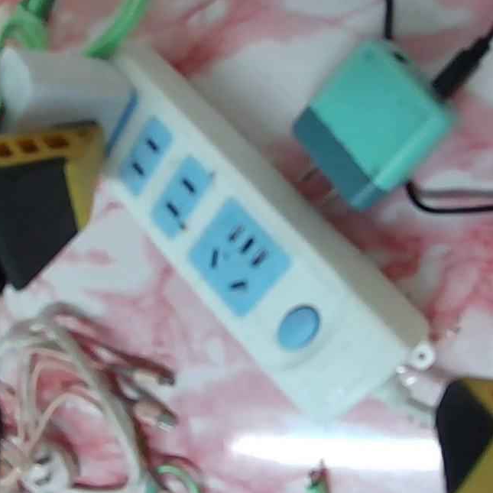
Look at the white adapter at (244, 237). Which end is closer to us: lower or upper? lower
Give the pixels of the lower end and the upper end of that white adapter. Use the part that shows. (390, 402) and (98, 67)
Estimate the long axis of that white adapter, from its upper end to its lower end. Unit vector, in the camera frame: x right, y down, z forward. [0.63, 0.74, -0.24]
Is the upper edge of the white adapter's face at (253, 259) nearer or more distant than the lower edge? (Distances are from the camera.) nearer
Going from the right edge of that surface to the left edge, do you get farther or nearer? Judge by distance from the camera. farther
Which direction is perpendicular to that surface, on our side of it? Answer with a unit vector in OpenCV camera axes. [-0.50, 0.15, -0.85]
